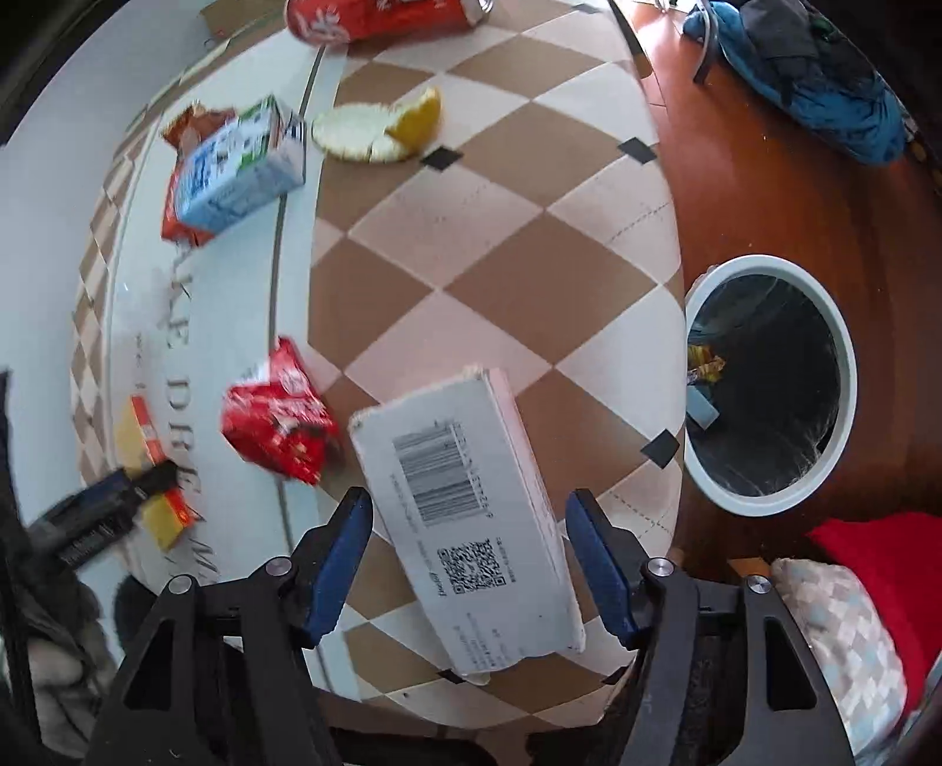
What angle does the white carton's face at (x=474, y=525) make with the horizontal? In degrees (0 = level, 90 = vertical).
7°.
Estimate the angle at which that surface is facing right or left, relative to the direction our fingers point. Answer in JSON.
{"direction": "left", "degrees": 8}
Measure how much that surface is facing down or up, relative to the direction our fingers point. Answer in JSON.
{"direction": "up", "degrees": 15}
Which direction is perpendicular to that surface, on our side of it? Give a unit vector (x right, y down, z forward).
(-0.12, -0.06, -0.99)
